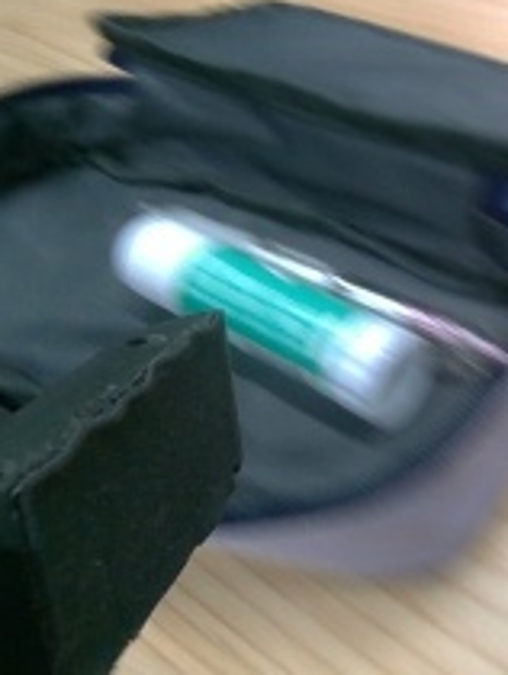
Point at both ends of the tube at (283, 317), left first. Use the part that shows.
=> (122, 230) and (426, 395)
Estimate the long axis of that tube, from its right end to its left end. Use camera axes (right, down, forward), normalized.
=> [-0.68, -0.41, 0.61]
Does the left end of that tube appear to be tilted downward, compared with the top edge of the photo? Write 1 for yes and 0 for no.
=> 0
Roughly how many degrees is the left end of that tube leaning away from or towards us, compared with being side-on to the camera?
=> away from us by 39°
